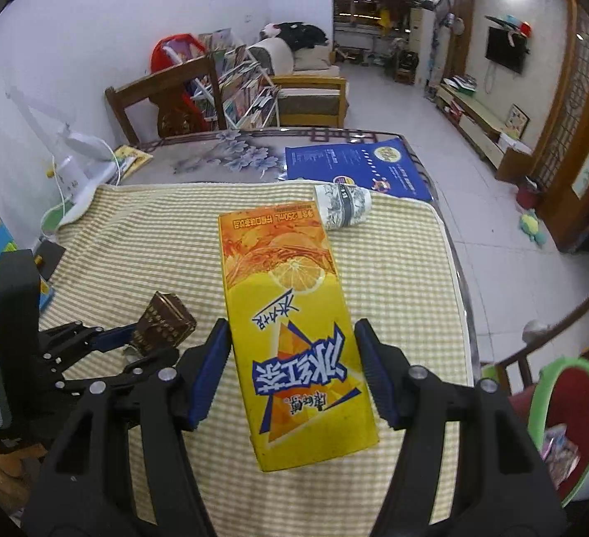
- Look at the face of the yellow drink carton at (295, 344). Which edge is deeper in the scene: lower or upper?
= The upper edge.
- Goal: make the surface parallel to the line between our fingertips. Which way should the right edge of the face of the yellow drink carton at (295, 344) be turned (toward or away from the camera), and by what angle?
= 0°.
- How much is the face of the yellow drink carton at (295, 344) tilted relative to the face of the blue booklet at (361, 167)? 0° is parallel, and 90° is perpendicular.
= 5°.
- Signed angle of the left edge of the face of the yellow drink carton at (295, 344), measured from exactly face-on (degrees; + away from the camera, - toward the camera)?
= -1
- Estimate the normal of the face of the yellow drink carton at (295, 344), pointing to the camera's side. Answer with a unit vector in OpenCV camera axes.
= (0.01, -0.48, -0.88)
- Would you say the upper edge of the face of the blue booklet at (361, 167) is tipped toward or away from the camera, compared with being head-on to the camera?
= Away from the camera.
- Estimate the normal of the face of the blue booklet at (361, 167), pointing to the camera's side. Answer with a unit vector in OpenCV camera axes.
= (-0.05, -0.54, -0.84)
